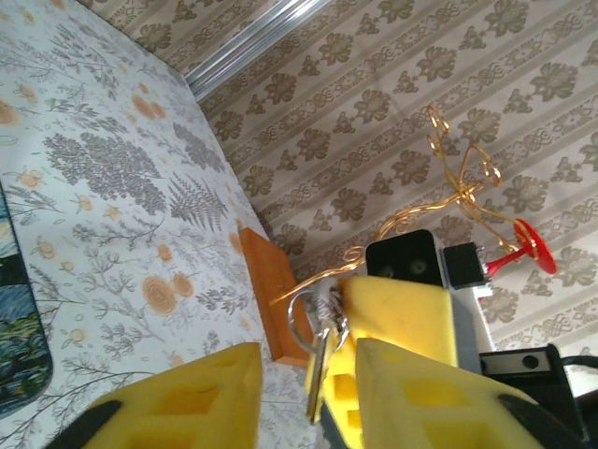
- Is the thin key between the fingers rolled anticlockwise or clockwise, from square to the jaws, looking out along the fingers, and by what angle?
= 8° clockwise
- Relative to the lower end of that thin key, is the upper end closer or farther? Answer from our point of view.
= closer
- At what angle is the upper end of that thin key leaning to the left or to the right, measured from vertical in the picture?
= 10° to the right
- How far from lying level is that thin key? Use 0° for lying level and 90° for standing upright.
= 40°
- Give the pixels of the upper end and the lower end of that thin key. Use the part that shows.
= (328, 321) and (310, 423)
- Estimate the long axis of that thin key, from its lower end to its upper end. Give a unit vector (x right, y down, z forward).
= x=0.11, y=-0.92, z=-0.36
